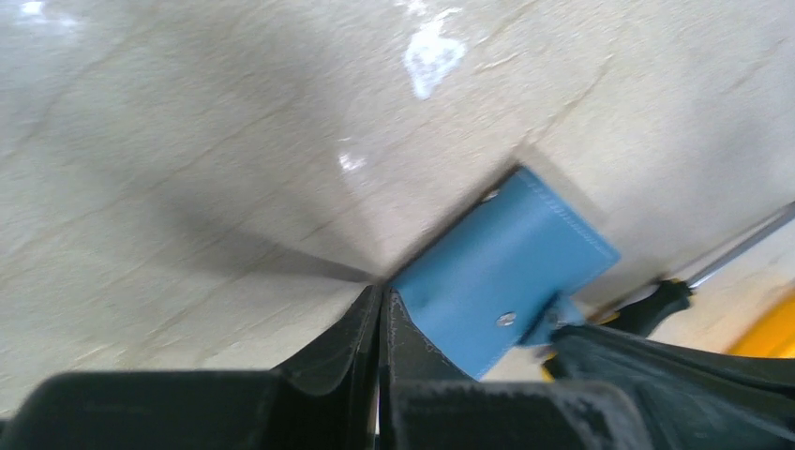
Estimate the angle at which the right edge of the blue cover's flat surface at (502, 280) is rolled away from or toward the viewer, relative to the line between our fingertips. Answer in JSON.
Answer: {"direction": "away", "degrees": 16}
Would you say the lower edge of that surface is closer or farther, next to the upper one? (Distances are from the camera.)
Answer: farther
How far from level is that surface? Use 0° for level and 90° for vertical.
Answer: 8°
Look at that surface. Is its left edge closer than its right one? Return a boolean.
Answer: true
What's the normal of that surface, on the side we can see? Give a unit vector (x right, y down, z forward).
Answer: [0.26, 0.54, -0.80]
